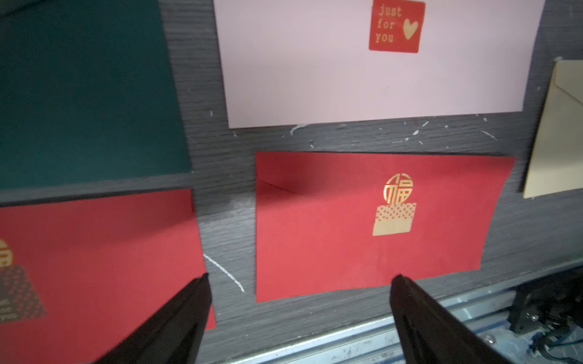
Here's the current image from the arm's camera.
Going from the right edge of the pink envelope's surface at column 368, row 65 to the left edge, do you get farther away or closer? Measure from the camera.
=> Closer.
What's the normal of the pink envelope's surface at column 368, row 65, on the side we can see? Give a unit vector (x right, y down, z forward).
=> x=0.20, y=0.33, z=-0.92
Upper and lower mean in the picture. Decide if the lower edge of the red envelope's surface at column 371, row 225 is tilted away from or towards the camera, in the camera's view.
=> Away from the camera.
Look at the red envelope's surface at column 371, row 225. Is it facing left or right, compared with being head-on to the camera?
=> Right.
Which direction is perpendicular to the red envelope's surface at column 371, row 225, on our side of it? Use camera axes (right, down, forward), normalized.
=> x=0.20, y=0.33, z=-0.92
